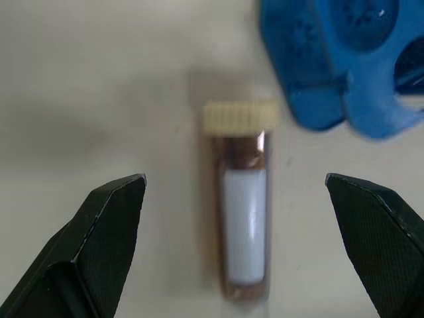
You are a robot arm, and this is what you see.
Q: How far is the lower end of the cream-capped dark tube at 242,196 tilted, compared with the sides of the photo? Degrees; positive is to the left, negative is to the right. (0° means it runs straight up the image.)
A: -2
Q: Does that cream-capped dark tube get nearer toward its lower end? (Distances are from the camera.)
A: No
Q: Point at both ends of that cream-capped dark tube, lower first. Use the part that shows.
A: 245,300 and 239,101
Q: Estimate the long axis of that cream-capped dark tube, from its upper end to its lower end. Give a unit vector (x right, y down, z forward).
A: [0.07, 0.95, 0.31]
